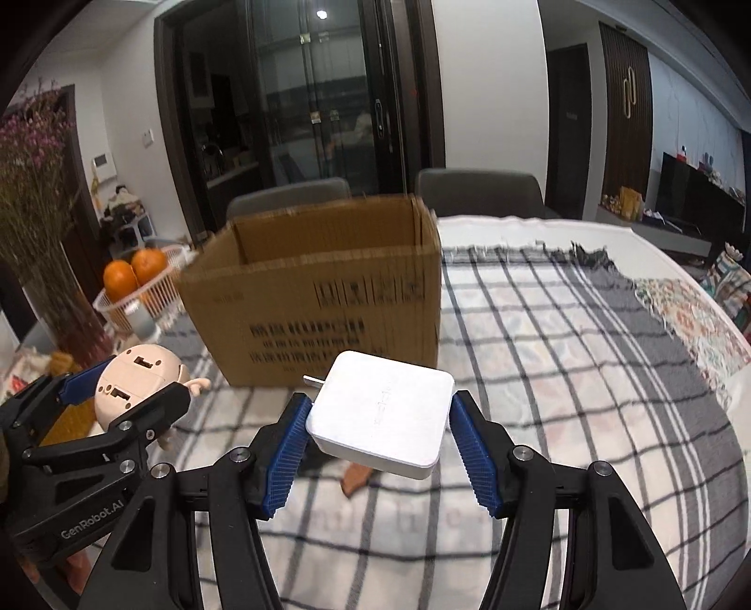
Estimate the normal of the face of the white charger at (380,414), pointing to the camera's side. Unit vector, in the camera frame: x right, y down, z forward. x=-0.03, y=-0.66, z=-0.75
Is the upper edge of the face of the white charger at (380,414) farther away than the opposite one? Yep.
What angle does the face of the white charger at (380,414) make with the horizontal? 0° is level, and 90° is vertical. 13 degrees.
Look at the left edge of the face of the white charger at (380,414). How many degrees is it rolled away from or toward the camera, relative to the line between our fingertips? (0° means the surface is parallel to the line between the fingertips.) 2 degrees away from the camera.
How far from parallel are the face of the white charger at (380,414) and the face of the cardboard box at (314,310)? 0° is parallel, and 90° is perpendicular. 78 degrees.
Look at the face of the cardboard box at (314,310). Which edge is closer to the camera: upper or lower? The upper edge.
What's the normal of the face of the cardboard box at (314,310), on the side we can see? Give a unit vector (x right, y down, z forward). x=-0.03, y=0.59, z=-0.81
